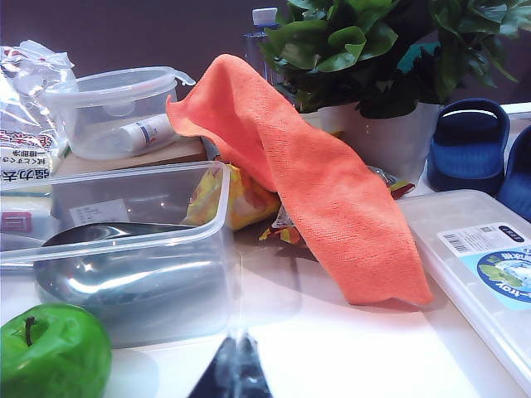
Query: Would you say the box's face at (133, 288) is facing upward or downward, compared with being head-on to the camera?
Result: downward
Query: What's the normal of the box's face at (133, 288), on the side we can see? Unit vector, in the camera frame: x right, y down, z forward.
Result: (0.10, 0.46, -0.88)
